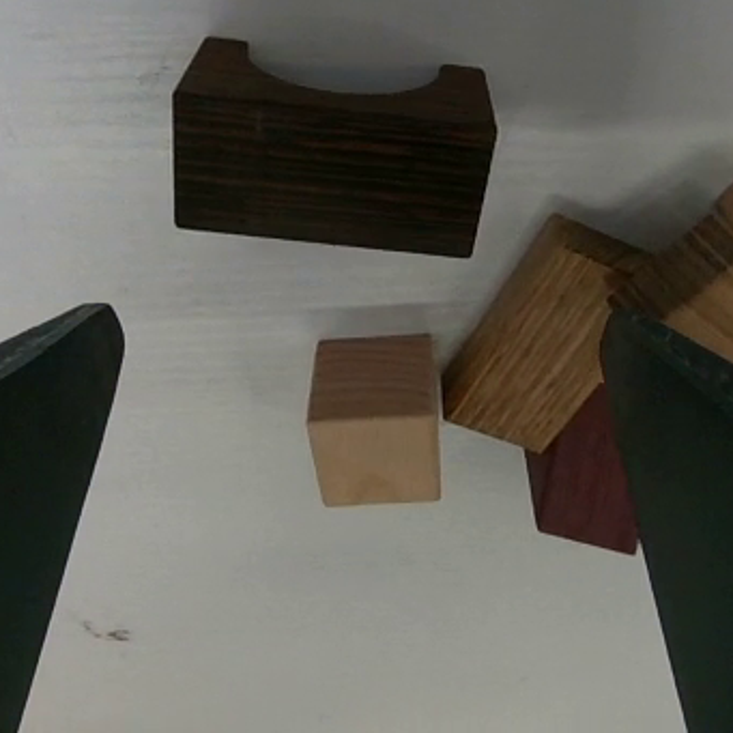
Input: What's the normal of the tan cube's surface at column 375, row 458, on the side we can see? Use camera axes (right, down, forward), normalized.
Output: [-0.02, 0.65, -0.76]
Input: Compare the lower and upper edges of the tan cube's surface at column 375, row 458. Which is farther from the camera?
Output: the lower edge
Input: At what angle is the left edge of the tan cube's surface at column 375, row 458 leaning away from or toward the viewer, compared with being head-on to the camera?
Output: away from the viewer by 1°
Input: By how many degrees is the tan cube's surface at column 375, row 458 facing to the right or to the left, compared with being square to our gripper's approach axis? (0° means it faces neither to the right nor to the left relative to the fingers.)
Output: 0°
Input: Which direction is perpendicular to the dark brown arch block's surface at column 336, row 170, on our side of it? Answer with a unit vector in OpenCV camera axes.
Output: [-0.03, 0.65, -0.76]
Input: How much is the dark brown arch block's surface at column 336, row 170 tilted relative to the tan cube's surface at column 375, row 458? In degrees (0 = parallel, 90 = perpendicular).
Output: 0°
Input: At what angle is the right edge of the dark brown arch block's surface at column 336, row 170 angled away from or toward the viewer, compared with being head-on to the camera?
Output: toward the viewer by 4°
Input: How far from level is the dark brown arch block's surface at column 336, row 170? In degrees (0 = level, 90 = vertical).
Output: 1°
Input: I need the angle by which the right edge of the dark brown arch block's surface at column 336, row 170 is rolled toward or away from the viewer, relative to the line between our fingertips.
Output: 0°
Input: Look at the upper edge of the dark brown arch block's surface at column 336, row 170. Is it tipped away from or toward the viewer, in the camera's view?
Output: toward the viewer
